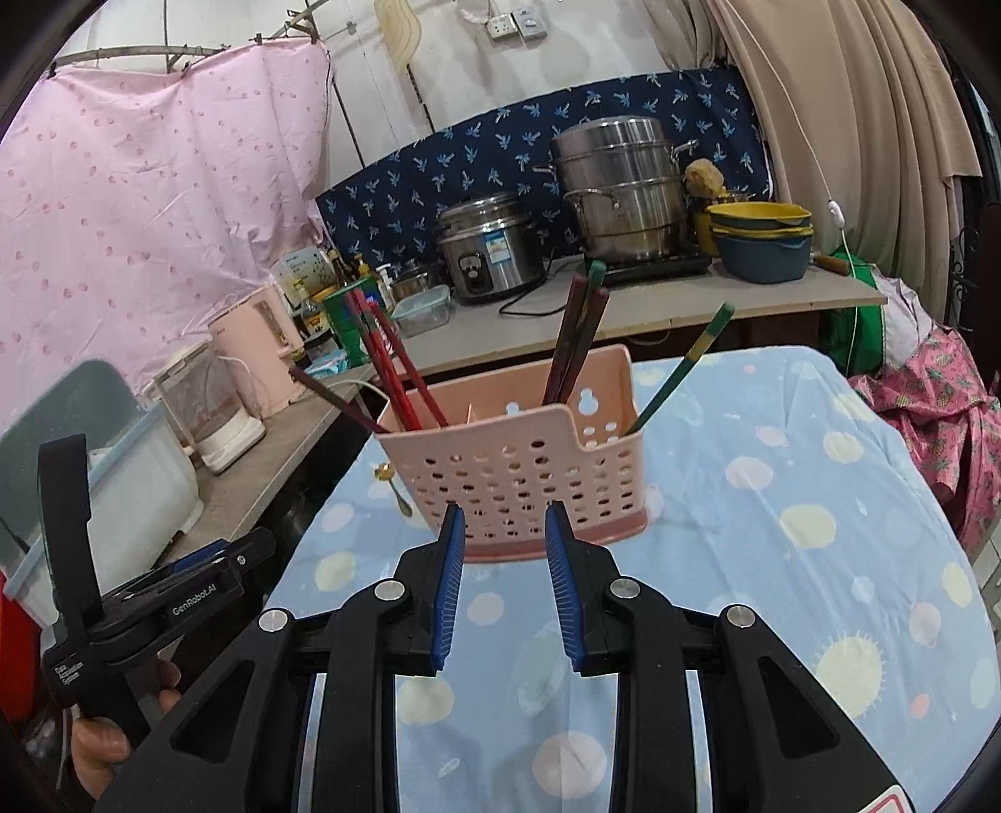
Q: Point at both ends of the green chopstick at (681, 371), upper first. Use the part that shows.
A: (732, 305) and (627, 436)
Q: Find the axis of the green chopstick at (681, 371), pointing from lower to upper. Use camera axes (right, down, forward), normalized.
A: x=0.20, y=-0.57, z=-0.79
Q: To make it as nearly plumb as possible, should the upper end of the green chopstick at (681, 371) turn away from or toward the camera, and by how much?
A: Turn it away from the camera by 13°.
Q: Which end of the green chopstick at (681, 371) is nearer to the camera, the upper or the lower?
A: Upper.
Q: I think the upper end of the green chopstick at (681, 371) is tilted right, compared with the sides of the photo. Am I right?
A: Yes.
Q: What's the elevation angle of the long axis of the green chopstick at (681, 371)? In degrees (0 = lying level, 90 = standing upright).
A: 55°.
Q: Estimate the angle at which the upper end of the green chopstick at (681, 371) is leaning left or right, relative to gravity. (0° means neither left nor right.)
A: Right by 33°.
